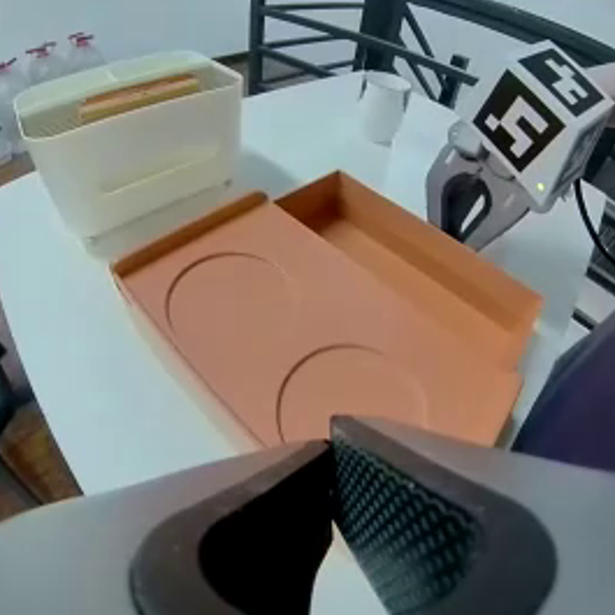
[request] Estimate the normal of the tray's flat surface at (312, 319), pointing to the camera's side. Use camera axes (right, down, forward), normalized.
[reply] [0.12, -0.57, -0.81]
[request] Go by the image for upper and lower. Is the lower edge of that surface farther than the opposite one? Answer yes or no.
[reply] no
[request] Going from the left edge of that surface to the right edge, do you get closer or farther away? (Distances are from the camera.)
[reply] farther away
